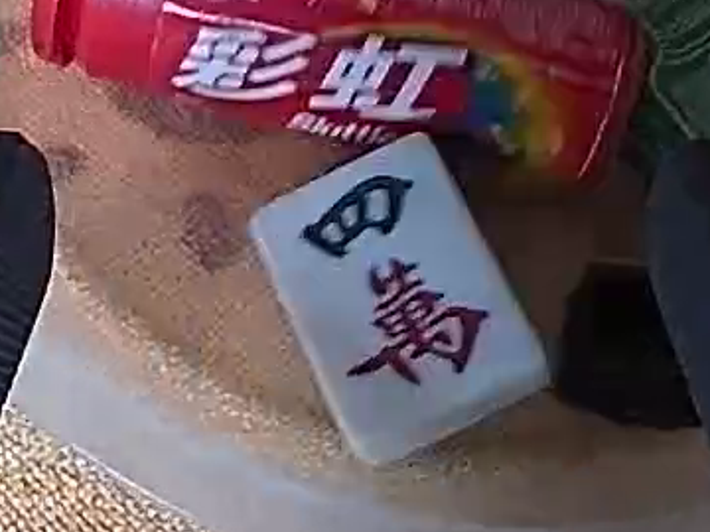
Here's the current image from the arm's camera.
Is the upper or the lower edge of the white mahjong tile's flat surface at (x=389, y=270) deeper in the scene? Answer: Upper
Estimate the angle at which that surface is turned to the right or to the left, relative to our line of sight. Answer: 0 degrees
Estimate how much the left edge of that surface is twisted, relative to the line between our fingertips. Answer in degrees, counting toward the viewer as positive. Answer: -3
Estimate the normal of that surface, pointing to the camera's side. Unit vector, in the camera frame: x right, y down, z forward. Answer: (-0.02, -0.35, -0.94)
